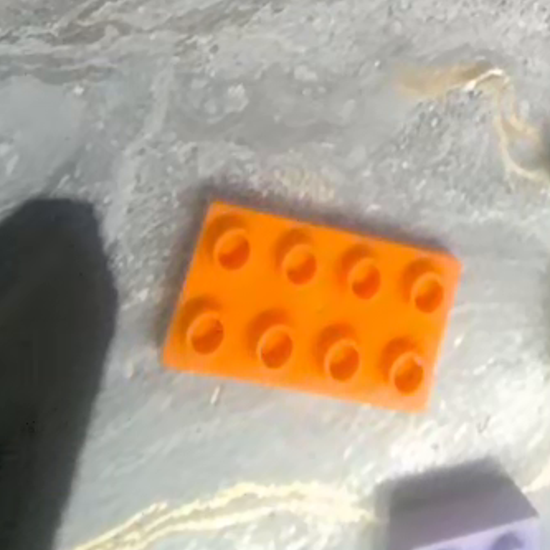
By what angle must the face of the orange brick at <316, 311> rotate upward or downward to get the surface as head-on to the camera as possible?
Turn it upward by 14 deg.

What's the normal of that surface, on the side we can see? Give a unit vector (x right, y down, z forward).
(0.06, 0.22, -0.97)

